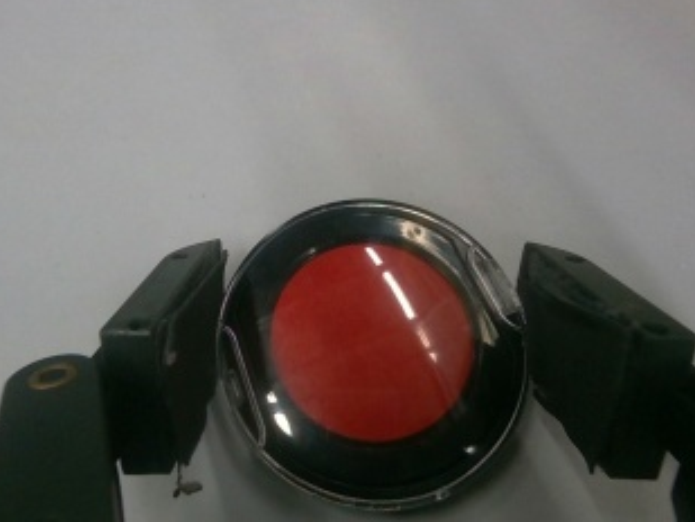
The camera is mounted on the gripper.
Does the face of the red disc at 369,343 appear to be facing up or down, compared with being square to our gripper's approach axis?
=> Up
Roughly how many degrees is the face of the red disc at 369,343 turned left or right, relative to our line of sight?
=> 5° right
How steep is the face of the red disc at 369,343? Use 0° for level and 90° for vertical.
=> 1°
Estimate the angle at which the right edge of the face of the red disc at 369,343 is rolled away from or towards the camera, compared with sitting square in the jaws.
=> 1° towards
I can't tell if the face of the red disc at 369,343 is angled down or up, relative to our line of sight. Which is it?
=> Up
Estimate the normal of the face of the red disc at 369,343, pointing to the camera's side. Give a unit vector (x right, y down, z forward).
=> [0.04, -0.42, -0.91]
